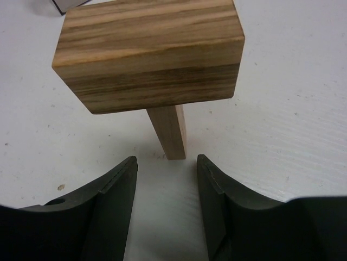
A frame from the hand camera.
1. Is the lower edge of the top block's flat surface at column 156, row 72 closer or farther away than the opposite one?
farther away
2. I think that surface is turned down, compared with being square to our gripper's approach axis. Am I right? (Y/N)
Y
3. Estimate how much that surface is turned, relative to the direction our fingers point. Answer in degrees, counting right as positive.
3
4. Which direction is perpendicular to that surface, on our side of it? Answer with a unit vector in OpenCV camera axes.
[0.05, 0.86, -0.51]
